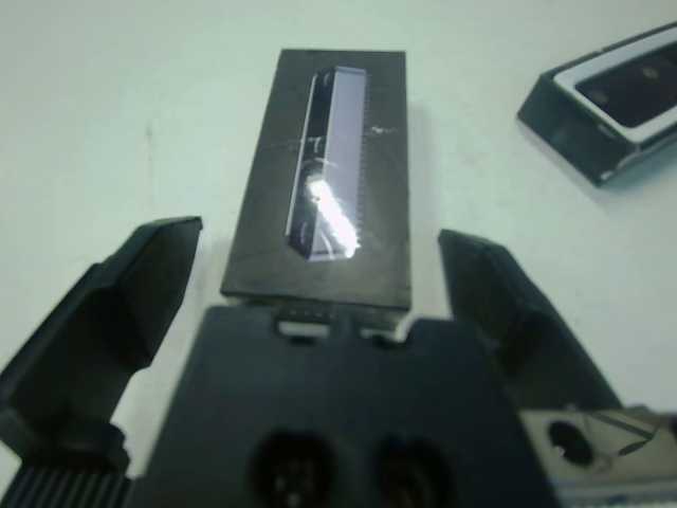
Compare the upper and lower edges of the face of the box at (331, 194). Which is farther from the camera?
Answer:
The upper edge.
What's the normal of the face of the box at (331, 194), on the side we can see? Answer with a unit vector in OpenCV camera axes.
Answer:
[0.00, -0.42, -0.91]
